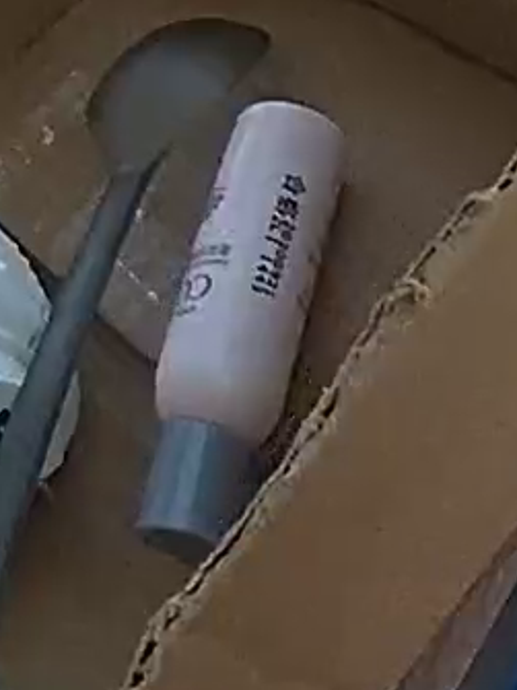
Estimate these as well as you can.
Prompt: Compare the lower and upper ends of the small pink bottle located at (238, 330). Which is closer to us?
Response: The lower end

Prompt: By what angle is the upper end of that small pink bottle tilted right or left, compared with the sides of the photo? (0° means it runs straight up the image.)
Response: Right by 14°

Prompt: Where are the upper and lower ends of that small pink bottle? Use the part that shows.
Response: (303, 105) and (187, 558)

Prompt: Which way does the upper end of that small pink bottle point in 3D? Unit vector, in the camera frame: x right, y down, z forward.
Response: x=0.24, y=-0.91, z=0.35

